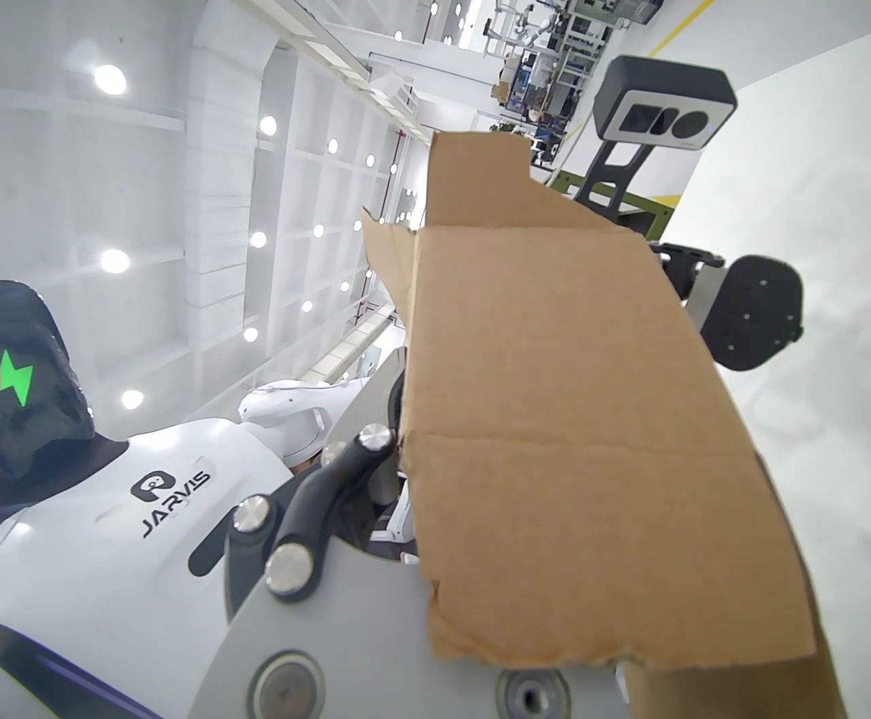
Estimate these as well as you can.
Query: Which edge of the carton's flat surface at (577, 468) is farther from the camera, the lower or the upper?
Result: upper
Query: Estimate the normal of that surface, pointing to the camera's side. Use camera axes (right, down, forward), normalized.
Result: [0.05, -0.58, -0.81]
